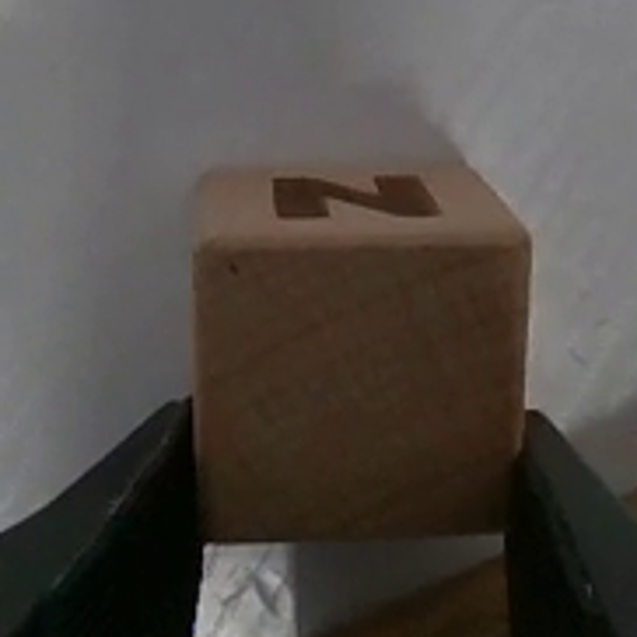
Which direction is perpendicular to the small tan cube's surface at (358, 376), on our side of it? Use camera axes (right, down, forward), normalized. x=0.02, y=0.29, z=-0.96
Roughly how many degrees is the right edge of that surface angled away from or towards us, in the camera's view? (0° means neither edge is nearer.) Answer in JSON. {"direction": "away", "degrees": 3}
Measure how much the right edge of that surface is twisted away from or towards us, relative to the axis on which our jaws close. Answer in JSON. {"direction": "away", "degrees": 5}
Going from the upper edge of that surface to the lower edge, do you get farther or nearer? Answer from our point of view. farther
